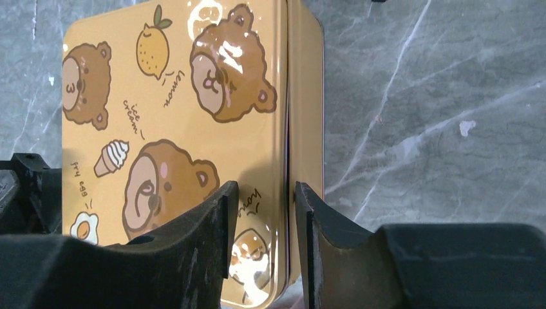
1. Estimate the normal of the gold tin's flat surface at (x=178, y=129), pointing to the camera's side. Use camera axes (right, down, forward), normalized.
[-0.42, 0.03, -0.91]
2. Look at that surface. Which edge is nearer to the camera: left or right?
right
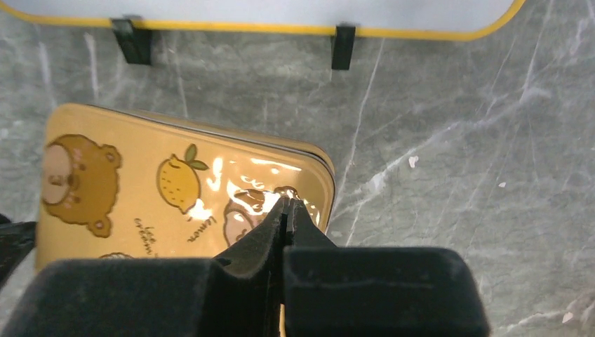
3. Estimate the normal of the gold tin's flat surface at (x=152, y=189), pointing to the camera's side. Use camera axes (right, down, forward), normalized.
[-0.14, 0.15, -0.98]
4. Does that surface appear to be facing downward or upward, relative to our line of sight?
down
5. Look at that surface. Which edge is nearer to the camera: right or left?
right
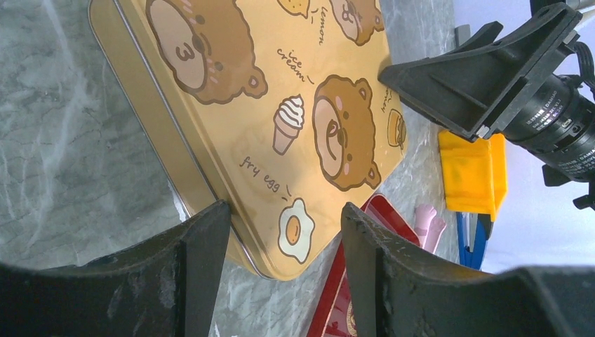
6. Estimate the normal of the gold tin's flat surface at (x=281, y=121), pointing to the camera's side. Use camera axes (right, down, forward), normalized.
[0.68, -0.03, -0.73]
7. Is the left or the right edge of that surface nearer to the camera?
left
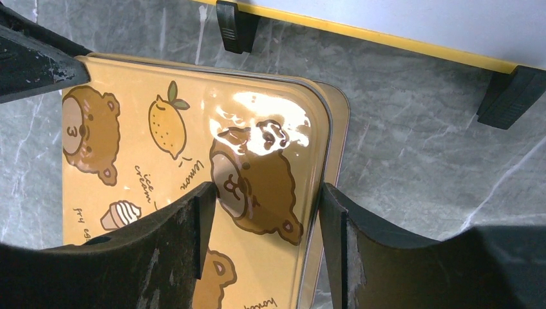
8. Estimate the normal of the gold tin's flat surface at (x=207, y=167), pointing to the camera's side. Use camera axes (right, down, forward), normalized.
[-0.43, 0.21, -0.88]
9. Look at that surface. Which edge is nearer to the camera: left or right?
right
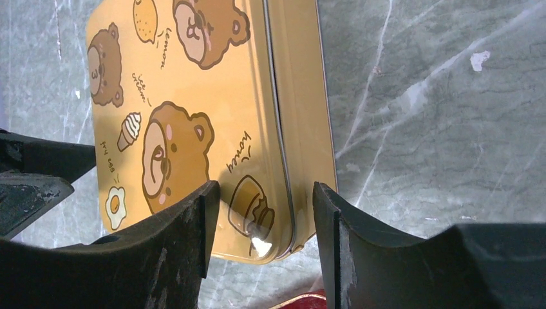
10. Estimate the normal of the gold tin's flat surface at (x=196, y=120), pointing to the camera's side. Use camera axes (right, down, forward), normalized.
[-0.59, 0.08, -0.81]
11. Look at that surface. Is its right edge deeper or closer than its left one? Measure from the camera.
closer
